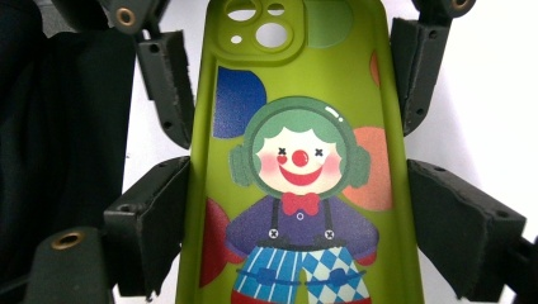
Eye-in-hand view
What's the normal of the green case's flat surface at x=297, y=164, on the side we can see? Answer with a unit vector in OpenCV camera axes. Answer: (0.02, -0.30, -0.95)
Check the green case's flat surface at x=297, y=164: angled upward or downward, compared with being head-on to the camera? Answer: Upward
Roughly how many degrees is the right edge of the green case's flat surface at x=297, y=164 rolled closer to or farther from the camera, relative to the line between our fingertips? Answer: 1 degree farther from the camera
